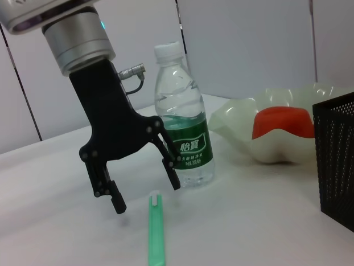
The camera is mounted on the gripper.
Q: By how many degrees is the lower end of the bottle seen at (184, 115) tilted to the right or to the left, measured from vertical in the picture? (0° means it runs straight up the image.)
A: 17° to the right
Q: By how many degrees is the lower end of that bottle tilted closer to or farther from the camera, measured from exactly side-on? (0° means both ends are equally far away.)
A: 8° farther from the camera
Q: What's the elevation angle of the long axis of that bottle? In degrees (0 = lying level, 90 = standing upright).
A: 79°
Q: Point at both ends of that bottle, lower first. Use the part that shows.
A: (205, 184) and (162, 44)
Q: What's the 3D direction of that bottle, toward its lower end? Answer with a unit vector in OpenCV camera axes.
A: [0.30, 0.94, 0.17]
